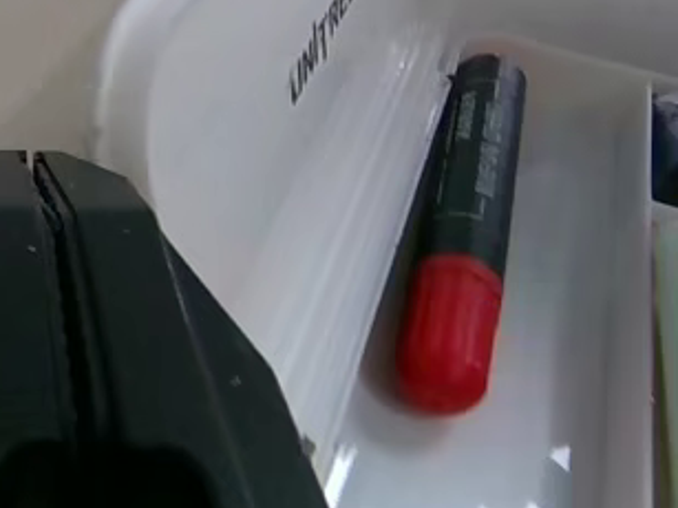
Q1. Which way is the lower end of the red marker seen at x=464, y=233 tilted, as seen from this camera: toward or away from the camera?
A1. toward

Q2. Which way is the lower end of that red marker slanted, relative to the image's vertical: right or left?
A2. left

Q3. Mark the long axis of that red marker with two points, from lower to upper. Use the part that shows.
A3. x=433, y=412 and x=493, y=56

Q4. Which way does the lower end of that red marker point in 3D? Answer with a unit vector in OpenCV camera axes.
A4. [-0.21, 0.66, -0.72]

